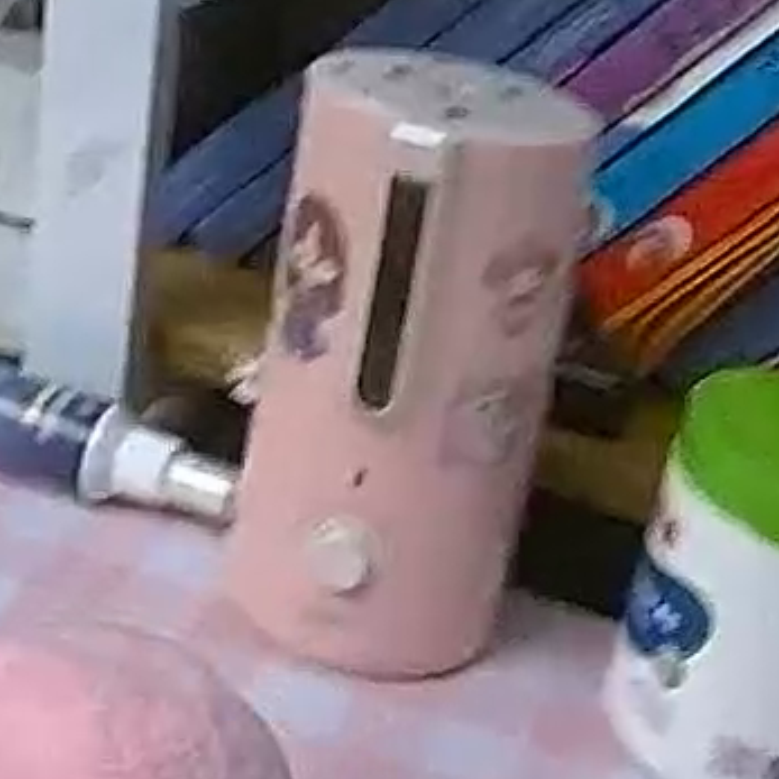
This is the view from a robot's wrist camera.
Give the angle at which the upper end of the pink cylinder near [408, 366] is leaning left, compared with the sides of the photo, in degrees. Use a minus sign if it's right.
-10
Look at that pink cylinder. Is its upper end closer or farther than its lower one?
closer
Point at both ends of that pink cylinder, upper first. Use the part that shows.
[452, 57] and [349, 674]
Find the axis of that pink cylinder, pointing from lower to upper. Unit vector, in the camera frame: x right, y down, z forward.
x=0.16, y=-0.91, z=-0.38
